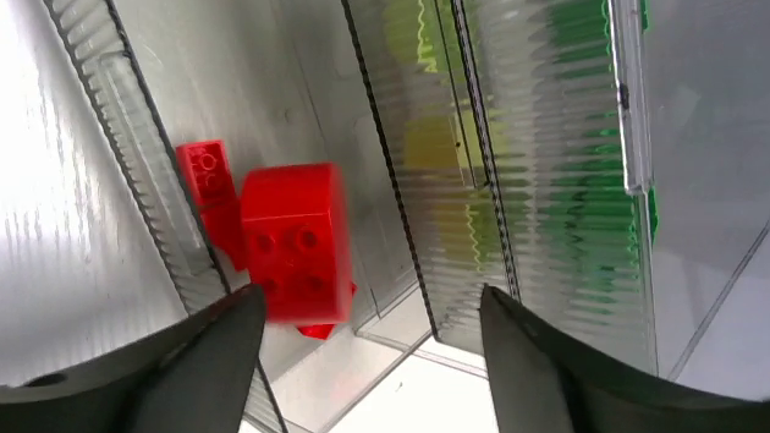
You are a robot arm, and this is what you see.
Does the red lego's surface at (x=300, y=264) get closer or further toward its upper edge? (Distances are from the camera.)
closer
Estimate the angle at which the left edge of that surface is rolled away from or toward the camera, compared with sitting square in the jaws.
toward the camera by 2 degrees
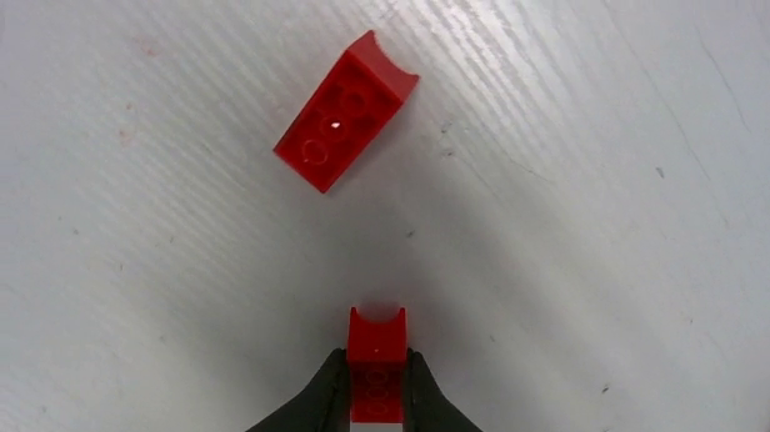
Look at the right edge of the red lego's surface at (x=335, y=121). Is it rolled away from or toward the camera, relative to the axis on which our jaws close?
toward the camera
